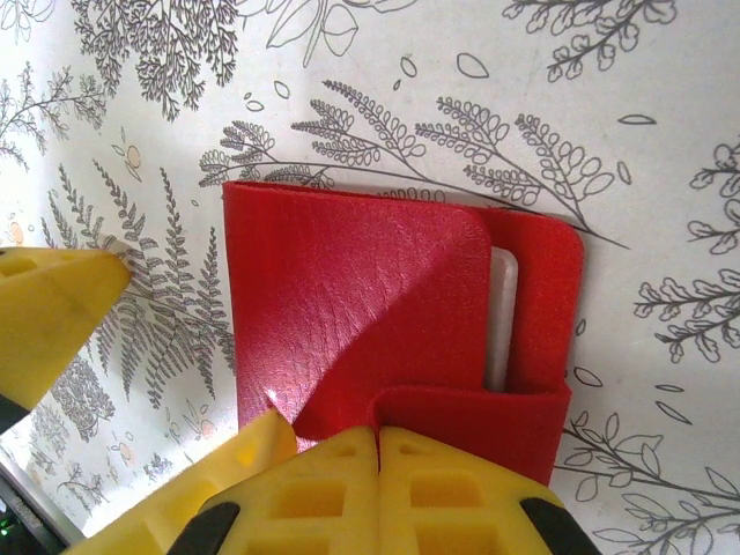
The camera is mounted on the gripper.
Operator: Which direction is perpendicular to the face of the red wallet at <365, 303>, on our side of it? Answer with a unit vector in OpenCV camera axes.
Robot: [-0.55, 0.24, -0.80]
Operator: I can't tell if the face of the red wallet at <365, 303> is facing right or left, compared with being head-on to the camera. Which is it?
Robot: left
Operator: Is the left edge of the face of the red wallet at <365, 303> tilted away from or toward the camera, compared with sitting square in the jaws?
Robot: away
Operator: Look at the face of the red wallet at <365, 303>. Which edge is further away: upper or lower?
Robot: lower
